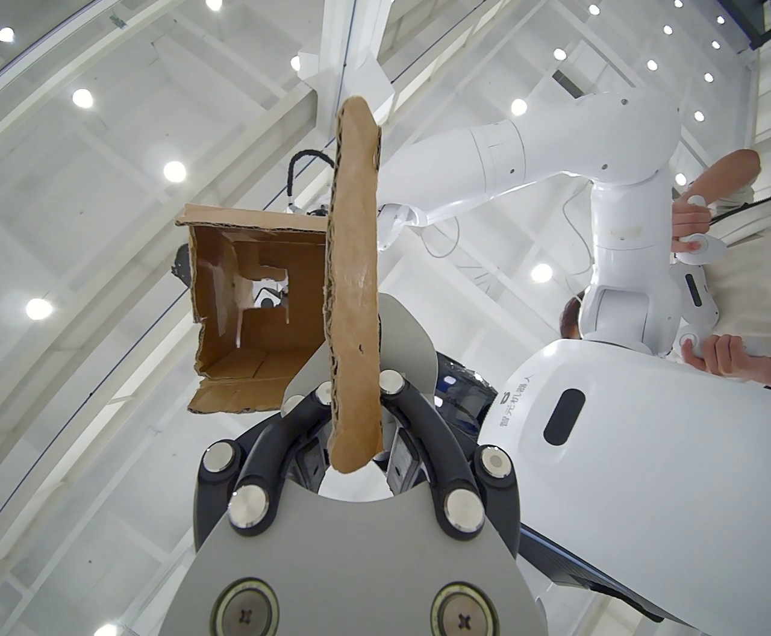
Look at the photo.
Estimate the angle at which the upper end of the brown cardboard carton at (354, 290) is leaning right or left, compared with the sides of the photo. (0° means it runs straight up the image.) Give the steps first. Ends: upper (350, 97); lower (355, 472)
Result: Left by 1 degree.
